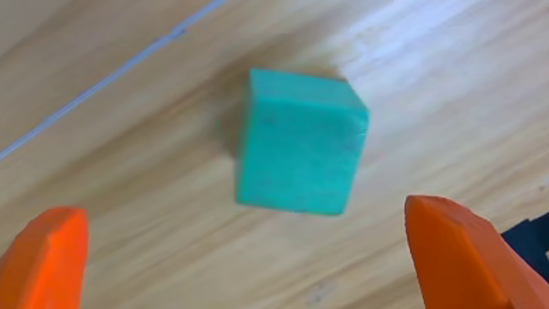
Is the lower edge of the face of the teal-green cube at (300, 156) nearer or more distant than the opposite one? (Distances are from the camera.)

more distant

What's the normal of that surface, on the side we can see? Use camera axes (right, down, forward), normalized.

[0.06, 0.38, -0.92]

